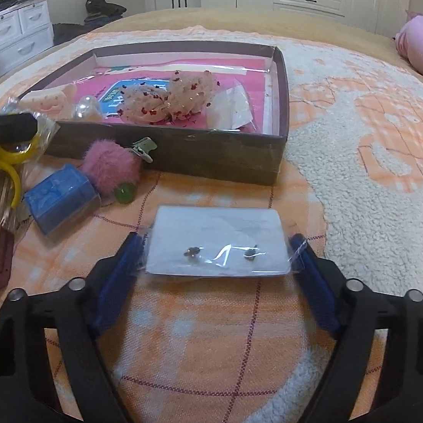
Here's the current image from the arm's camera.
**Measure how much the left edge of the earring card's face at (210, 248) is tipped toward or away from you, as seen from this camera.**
7° away

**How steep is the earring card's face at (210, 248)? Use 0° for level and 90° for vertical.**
6°

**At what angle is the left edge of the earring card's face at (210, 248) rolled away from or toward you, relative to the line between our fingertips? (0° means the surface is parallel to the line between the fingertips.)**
5° away

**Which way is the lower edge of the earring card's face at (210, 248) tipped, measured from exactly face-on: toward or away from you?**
Toward

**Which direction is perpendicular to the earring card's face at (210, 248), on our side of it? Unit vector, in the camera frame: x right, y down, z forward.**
x=-0.09, y=-0.65, z=-0.76

